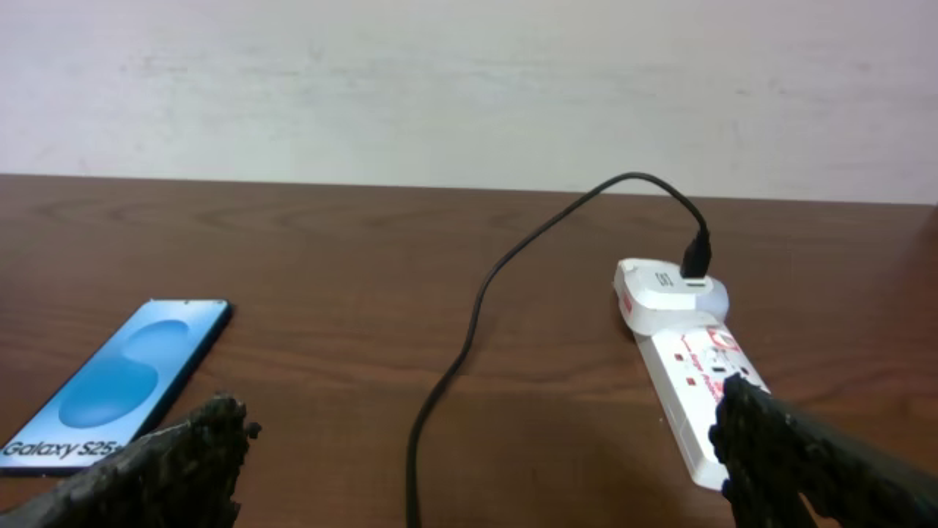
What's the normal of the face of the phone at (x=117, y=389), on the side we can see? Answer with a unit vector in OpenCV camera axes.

x=0.00, y=-0.85, z=-0.53

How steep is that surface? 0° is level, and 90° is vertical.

1 degree.

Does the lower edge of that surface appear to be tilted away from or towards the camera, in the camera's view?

Towards.

